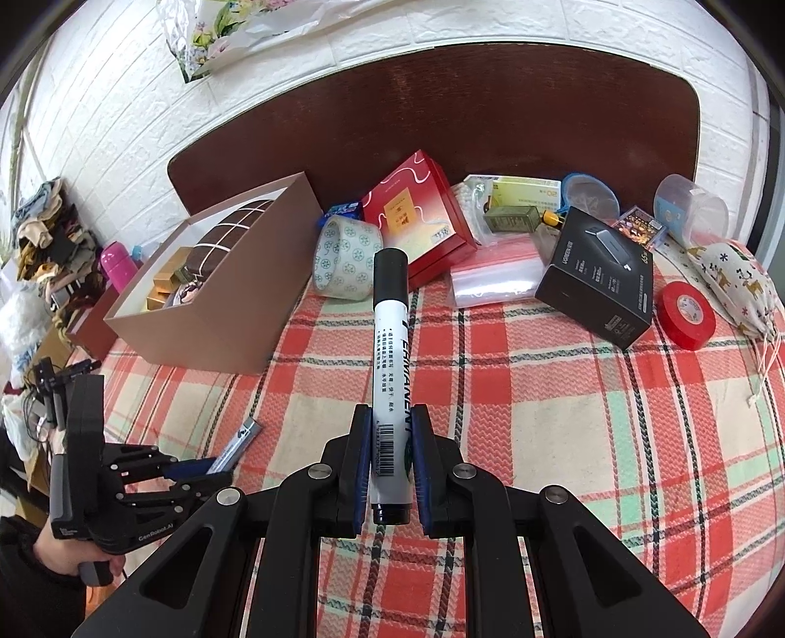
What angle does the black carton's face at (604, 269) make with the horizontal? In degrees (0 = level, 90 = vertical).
16 degrees

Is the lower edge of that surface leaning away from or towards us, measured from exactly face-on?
Towards

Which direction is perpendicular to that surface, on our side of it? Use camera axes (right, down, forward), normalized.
x=-0.07, y=-0.52, z=-0.85

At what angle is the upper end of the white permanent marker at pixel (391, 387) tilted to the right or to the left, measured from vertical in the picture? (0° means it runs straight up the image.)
0 degrees

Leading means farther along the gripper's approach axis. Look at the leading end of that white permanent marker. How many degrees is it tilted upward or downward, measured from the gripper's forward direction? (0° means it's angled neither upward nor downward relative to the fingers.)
Up by 47 degrees

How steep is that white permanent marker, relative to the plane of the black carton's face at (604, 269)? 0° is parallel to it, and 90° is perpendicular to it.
1 degree

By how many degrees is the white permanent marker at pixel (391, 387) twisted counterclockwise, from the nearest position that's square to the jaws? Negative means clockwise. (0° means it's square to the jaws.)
1

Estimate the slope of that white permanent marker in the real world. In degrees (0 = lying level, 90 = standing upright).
12 degrees

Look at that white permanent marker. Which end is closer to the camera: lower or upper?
Lower

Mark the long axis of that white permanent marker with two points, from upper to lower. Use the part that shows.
(390, 248) and (392, 525)

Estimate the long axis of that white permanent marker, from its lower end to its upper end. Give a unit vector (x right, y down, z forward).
x=-0.01, y=-0.86, z=0.51

